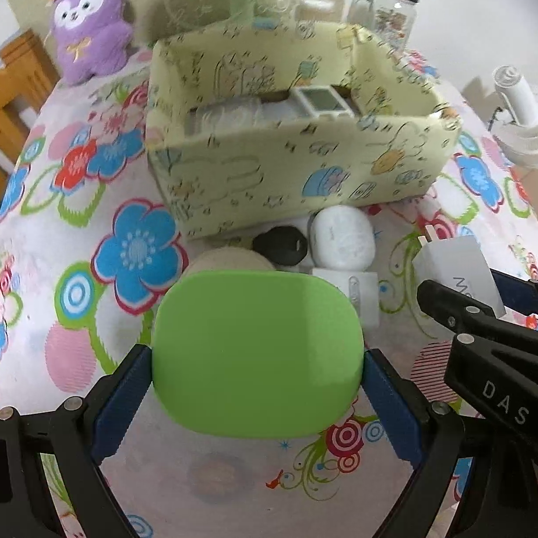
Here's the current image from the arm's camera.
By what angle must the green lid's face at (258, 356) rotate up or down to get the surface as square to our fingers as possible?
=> turn it 31° down
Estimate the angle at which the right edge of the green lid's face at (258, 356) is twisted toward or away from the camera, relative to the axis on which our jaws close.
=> 2° toward
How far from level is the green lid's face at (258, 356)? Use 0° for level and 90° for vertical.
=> 2°
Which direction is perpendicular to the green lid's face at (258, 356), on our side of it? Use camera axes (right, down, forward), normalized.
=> (0.03, -0.29, -0.96)
